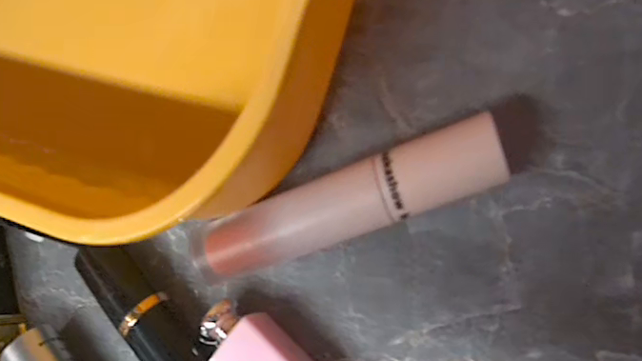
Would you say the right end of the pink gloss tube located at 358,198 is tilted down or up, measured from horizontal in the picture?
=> Up.
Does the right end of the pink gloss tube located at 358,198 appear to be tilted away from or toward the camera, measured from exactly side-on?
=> Toward the camera.
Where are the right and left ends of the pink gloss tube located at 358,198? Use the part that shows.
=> 539,130 and 199,258
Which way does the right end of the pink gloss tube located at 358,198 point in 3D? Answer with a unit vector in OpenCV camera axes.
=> [0.91, -0.33, -0.27]
